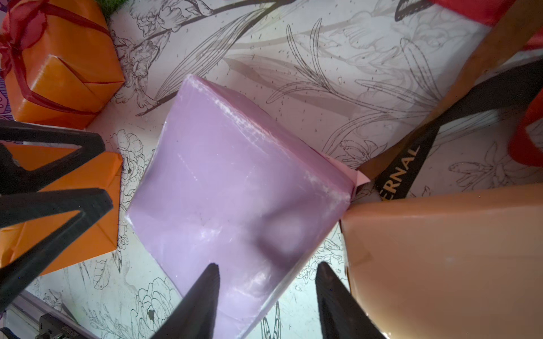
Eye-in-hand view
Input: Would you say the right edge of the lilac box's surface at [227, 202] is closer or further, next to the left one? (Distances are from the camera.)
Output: closer
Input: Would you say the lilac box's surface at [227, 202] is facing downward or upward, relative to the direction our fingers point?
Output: up
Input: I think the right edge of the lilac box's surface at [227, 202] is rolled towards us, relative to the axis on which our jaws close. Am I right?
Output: yep
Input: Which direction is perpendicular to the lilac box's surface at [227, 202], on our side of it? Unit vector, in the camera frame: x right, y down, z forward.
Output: [-0.37, 0.04, -0.93]
